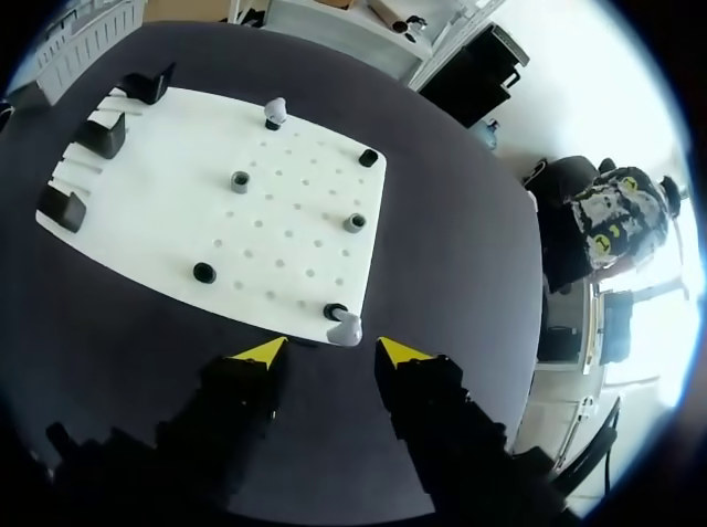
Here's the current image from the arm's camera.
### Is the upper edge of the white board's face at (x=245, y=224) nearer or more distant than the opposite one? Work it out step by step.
Normal (right, down, forward): [0.42, -0.18, -0.89]
Result: more distant

